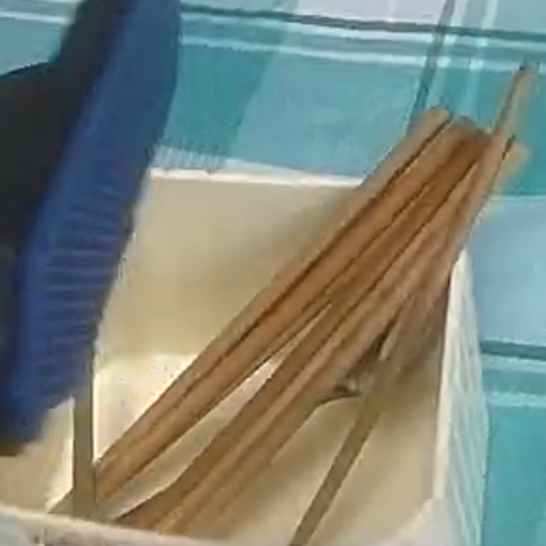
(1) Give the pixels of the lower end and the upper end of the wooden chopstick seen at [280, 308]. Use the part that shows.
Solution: [97, 487] and [455, 117]
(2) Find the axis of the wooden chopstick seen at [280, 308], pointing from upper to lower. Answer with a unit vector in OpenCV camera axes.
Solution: [-0.61, 0.69, 0.39]
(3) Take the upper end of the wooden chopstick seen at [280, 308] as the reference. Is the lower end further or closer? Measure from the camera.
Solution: Further
